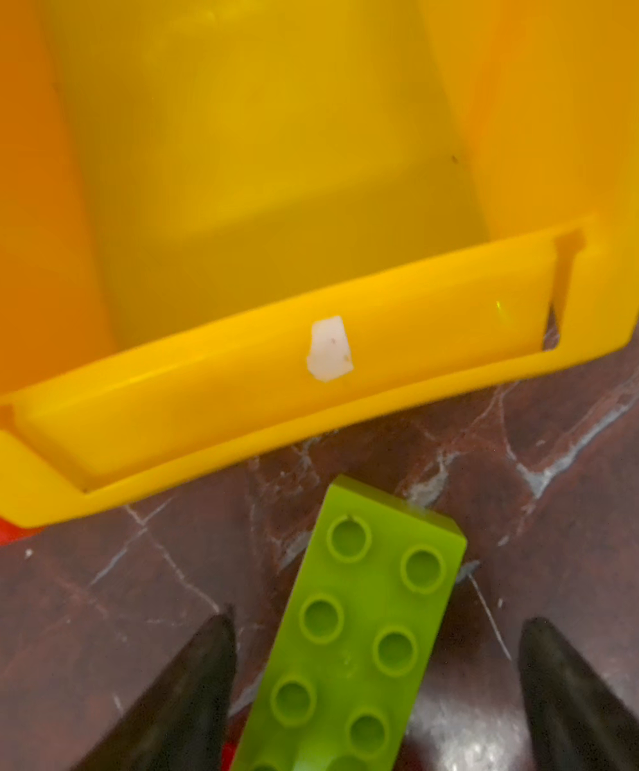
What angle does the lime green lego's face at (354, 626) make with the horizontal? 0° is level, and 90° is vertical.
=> 3 degrees
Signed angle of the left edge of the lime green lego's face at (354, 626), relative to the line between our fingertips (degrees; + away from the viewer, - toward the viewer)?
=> 1
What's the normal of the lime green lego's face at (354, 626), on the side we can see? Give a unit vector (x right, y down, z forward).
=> x=-0.14, y=-0.14, z=-0.98
